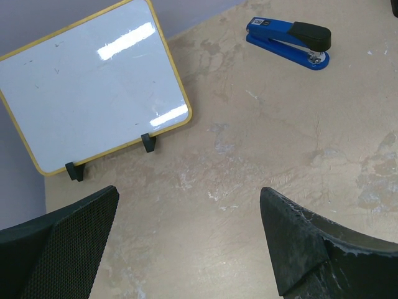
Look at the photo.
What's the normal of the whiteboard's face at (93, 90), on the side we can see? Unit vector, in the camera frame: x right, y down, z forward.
x=-0.07, y=0.16, z=-0.98
